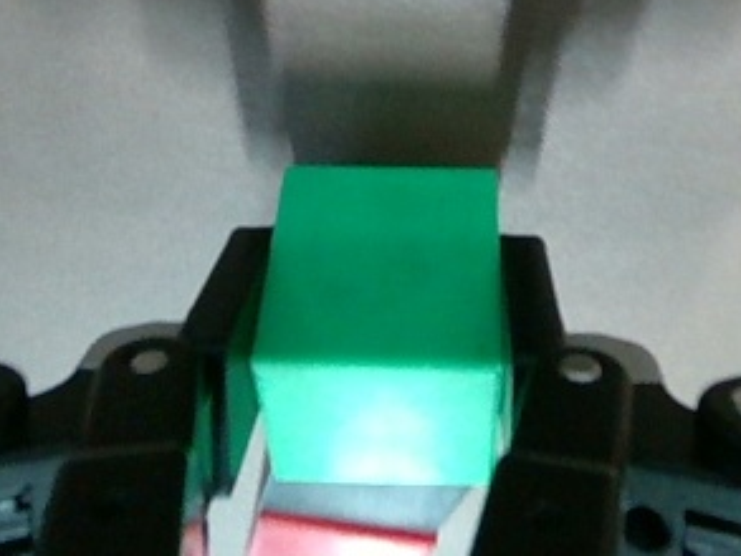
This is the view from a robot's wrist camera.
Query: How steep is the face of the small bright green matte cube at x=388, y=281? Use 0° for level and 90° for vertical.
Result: 90 degrees
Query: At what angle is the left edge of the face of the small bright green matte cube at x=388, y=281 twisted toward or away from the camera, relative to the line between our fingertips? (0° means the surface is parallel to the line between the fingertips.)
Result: toward by 4 degrees
